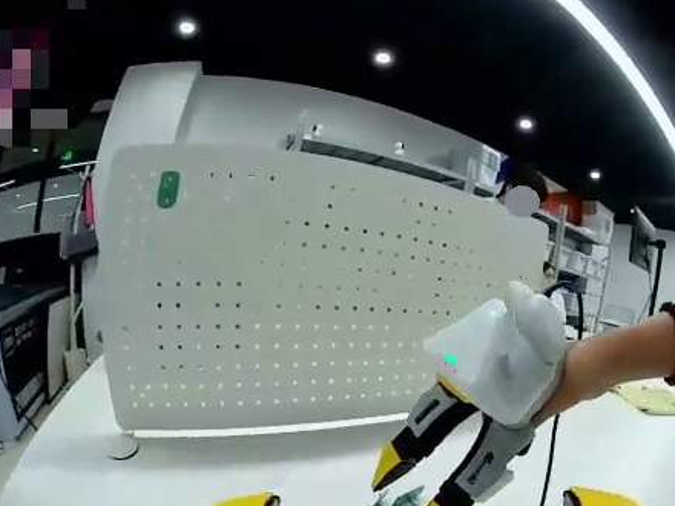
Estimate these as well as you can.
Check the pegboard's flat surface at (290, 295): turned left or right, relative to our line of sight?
Right.

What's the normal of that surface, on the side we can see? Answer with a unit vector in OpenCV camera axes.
x=0.29, y=0.04, z=-0.96

